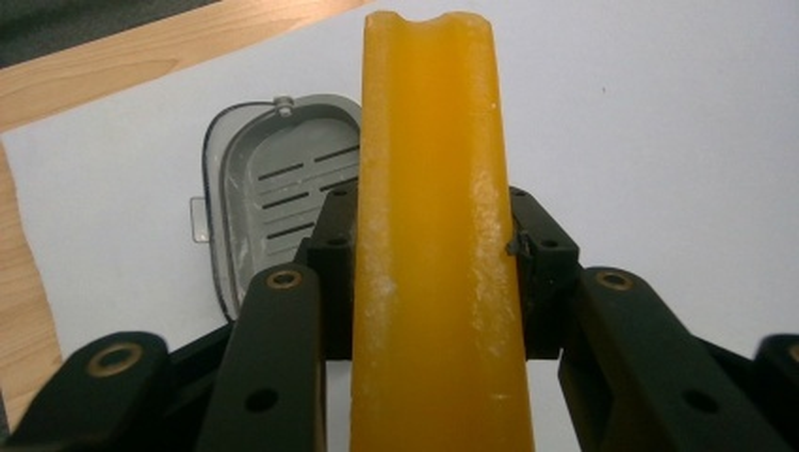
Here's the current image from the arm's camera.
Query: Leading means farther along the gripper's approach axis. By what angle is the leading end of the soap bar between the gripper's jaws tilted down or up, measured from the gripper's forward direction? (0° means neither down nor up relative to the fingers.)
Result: 53 degrees up
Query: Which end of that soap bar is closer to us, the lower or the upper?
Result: the lower end
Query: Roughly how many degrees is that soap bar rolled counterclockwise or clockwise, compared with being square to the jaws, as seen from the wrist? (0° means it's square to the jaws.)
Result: 1 degree counterclockwise
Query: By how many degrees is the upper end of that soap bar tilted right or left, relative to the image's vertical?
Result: 3 degrees left
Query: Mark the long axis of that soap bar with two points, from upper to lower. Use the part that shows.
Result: column 424, row 8 and column 445, row 451
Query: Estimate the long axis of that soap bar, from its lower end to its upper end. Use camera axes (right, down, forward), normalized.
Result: (-0.02, -0.94, 0.33)
